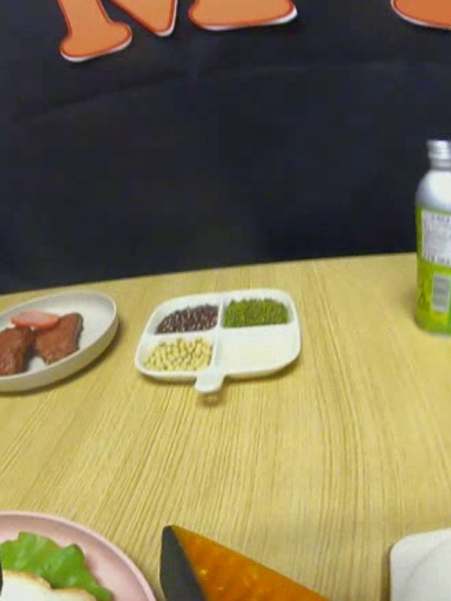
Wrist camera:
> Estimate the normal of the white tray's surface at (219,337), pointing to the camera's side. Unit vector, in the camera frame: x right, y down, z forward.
[-0.15, -0.88, -0.45]
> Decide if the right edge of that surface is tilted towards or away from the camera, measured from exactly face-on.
Towards the camera
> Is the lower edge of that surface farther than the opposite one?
No
